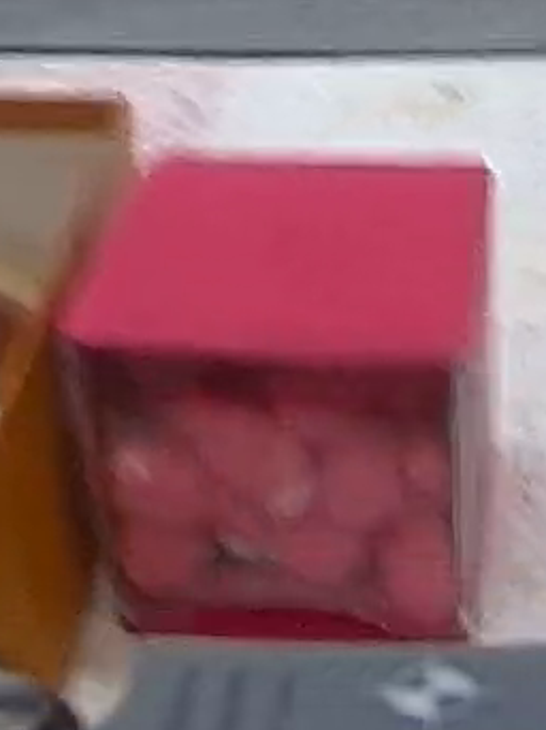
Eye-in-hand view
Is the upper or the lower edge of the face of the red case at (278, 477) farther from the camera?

Lower

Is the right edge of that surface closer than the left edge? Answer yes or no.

Yes

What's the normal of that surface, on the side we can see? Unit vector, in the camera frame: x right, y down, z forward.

(-0.18, 0.52, -0.83)

